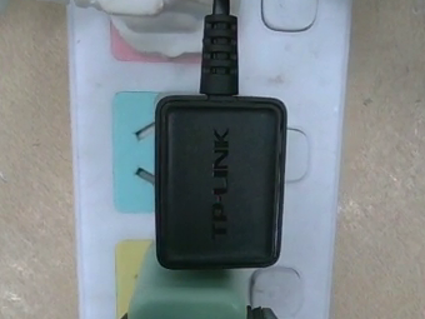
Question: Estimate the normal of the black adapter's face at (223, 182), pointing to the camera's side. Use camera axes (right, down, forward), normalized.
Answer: x=0.07, y=0.10, z=-0.99

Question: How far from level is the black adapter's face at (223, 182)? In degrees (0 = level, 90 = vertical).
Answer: 1°

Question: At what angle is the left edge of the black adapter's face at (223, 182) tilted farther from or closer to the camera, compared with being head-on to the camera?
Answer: closer to the camera by 5°

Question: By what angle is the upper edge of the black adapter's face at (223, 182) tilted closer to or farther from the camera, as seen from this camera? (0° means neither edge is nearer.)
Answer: closer to the camera by 8°

